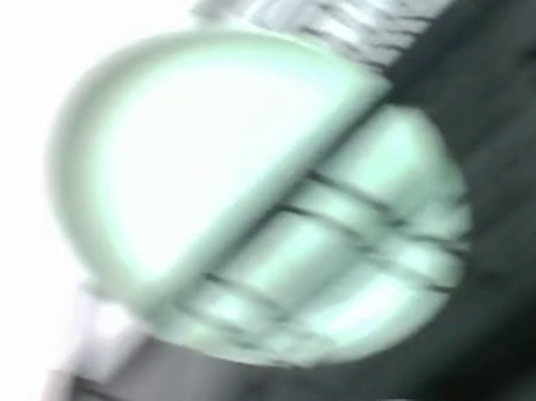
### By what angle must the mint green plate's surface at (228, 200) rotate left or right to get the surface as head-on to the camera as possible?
Turn it 11 degrees right.

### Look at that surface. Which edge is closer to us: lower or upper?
Upper.

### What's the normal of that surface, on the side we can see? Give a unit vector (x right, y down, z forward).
[-0.13, 0.53, -0.84]

